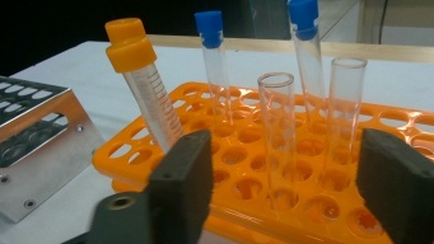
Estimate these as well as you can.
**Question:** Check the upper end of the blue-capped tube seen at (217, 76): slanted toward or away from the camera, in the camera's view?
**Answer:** toward the camera

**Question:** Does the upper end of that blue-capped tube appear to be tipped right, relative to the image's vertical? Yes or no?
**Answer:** no

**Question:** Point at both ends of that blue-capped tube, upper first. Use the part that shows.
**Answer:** (207, 11) and (226, 135)

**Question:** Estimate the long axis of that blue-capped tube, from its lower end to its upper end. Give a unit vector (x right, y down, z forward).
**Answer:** x=-0.14, y=-0.84, z=-0.53

